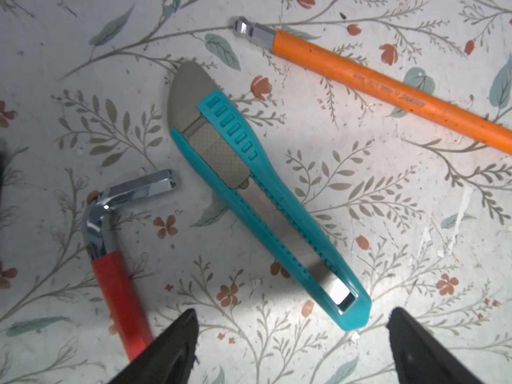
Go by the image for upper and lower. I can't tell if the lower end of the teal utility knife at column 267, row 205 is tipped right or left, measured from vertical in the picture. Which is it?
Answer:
Right.
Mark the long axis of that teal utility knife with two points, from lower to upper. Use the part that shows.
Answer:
column 364, row 325 and column 163, row 78
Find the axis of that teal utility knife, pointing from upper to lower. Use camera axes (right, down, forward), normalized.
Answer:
[0.65, 0.76, 0.04]
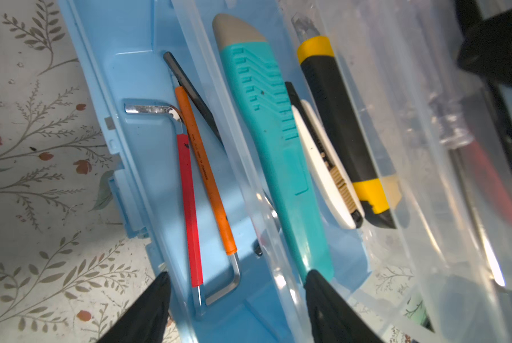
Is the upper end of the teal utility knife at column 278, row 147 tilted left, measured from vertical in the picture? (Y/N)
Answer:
Y
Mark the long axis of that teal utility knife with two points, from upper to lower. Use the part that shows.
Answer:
column 232, row 5 and column 321, row 282
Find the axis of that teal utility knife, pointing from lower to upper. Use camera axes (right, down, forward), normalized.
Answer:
[-0.32, -0.94, -0.05]
